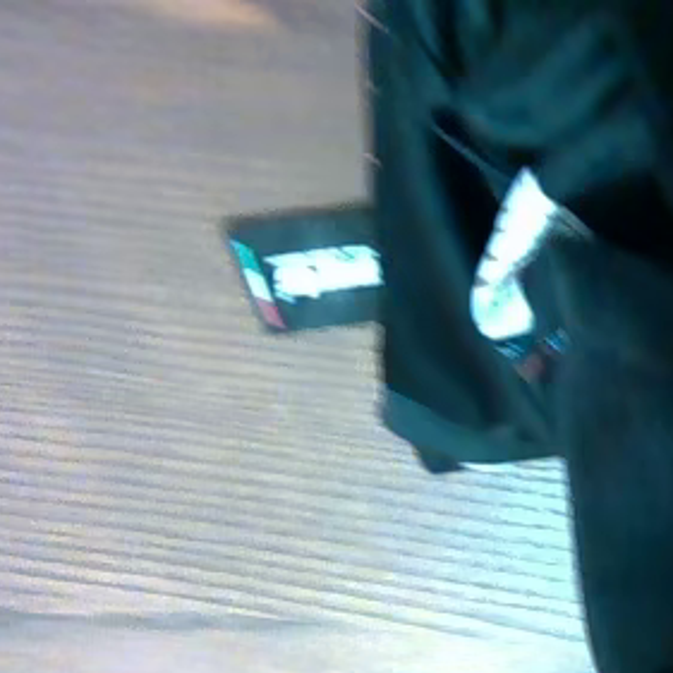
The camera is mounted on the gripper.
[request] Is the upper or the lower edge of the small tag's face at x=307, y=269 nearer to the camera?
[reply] the upper edge
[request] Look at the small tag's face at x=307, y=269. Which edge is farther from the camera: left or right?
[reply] the left edge
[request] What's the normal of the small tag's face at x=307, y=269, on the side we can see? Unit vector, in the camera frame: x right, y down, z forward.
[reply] [-0.46, 0.39, -0.80]
